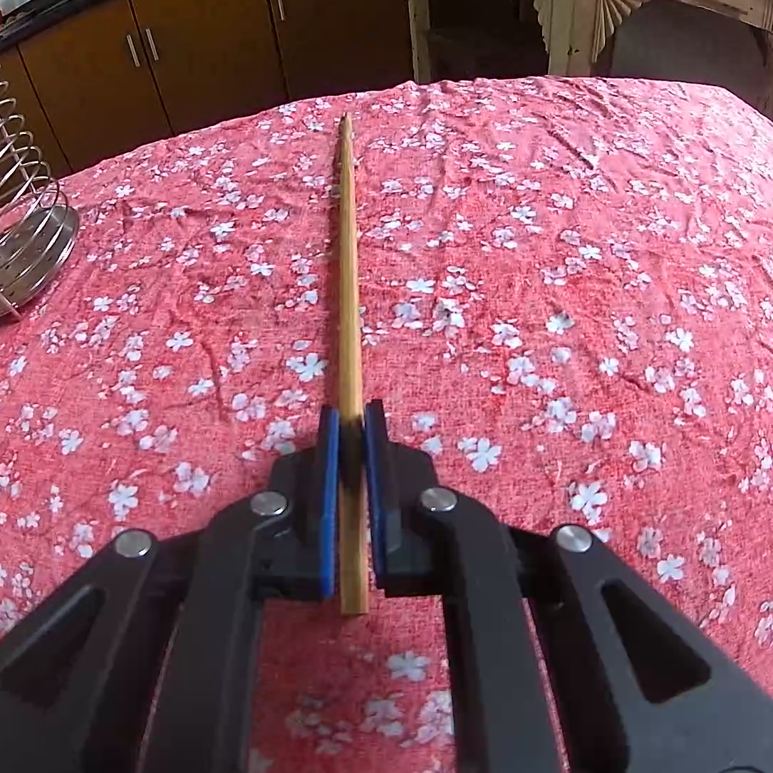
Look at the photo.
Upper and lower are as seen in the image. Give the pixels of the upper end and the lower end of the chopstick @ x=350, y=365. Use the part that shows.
x=346, y=113 and x=354, y=615

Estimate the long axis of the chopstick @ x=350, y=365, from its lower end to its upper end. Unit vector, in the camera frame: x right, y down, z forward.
x=-0.06, y=-0.86, z=0.51

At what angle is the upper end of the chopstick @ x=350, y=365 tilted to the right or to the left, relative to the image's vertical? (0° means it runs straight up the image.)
to the left by 1°

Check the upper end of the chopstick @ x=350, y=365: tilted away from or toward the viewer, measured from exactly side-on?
away from the viewer

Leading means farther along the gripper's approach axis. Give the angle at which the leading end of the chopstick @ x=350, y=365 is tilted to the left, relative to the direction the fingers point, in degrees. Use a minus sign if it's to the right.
1

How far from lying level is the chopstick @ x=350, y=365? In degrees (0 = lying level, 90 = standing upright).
1°

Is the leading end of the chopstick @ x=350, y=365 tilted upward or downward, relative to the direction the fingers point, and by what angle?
upward by 35°

